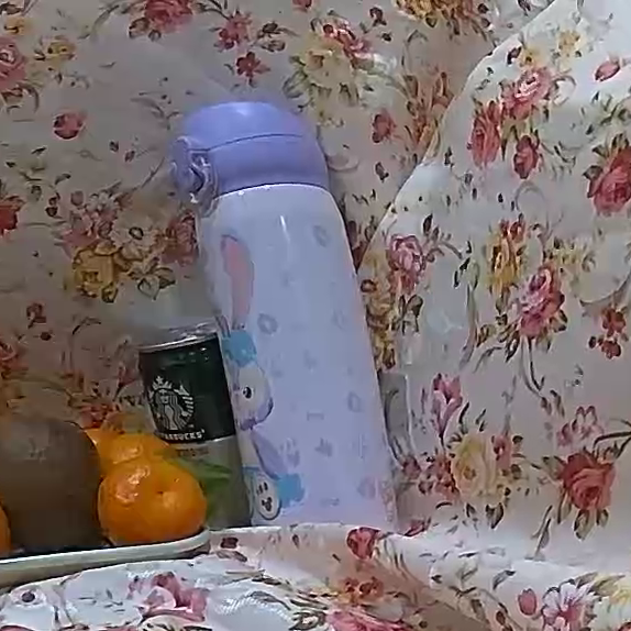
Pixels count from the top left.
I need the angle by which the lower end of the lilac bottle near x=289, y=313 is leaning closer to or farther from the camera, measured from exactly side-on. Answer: 8 degrees closer to the camera
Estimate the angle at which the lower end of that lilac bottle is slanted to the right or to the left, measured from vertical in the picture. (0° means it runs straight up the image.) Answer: 12 degrees to the right
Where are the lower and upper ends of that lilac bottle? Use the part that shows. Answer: x=323, y=531 and x=235, y=100
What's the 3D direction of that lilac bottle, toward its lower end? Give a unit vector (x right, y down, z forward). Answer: x=0.15, y=0.98, z=-0.12
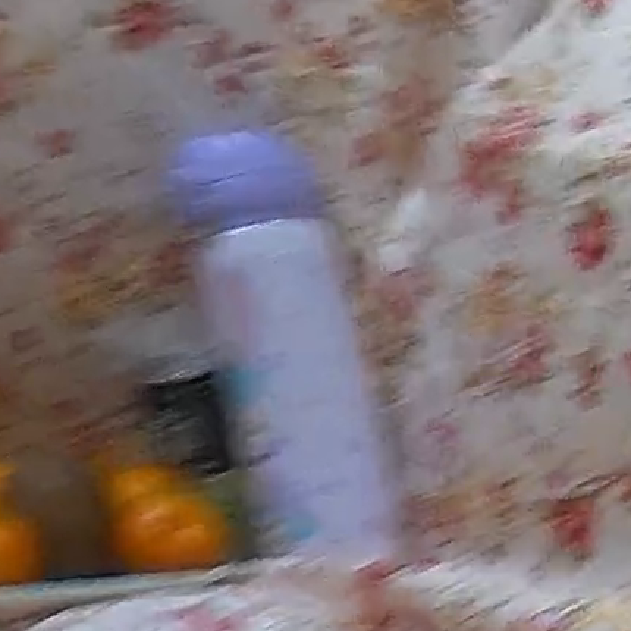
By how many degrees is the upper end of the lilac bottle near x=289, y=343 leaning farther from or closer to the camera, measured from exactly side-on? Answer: 3 degrees farther from the camera
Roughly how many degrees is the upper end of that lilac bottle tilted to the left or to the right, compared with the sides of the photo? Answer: 16 degrees to the left
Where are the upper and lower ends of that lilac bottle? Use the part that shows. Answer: x=217, y=132 and x=340, y=561
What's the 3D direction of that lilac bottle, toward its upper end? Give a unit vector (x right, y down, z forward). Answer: x=-0.22, y=-0.97, z=0.08
